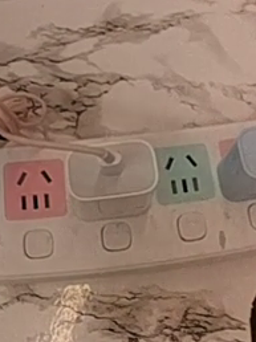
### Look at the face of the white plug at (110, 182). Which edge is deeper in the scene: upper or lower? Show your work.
Normal (right, down, forward): x=0.05, y=-0.31, z=-0.95
Result: upper

